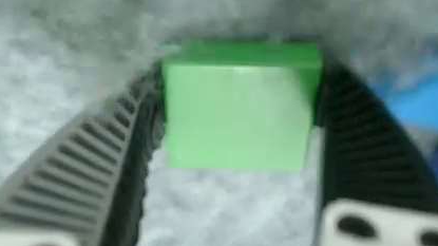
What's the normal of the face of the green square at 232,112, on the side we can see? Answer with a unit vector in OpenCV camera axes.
(0.00, 0.71, -0.70)

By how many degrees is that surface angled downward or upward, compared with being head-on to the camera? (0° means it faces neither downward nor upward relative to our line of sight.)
44° downward

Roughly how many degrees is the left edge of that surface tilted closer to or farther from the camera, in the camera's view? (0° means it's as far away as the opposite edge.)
2° closer to the camera

